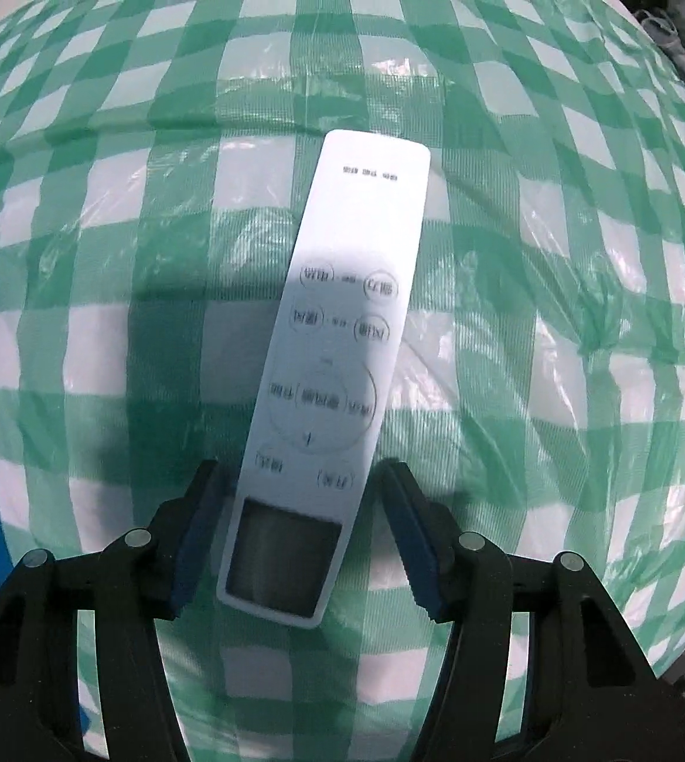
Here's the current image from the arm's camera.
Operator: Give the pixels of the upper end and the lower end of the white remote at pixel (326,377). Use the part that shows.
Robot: (380,133) and (264,619)
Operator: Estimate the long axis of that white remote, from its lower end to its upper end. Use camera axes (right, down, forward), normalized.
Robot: (0.23, -0.97, -0.01)
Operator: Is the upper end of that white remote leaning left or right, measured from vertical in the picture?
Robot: Right
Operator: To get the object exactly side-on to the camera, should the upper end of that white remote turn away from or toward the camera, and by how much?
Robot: Turn it 1° away from the camera
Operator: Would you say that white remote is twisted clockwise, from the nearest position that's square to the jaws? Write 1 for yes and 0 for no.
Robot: 1
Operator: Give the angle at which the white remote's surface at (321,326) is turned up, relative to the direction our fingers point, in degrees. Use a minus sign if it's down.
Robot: 15
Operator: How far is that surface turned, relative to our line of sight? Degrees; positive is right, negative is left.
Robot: -9
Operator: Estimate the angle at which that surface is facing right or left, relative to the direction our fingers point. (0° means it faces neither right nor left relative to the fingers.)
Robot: 12° left
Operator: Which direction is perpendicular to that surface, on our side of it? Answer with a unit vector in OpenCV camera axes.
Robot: (-0.09, -0.01, -1.00)
